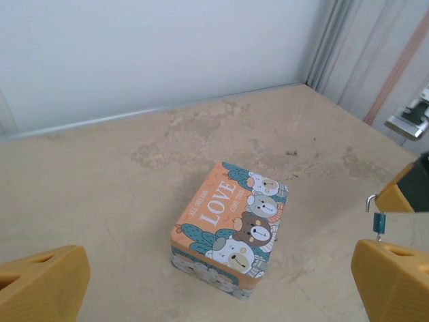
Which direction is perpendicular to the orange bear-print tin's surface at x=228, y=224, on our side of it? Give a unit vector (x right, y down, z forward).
(0.12, -0.74, -0.66)
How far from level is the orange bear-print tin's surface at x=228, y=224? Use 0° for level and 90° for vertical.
0°.
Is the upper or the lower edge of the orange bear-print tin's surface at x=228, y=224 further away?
Upper.
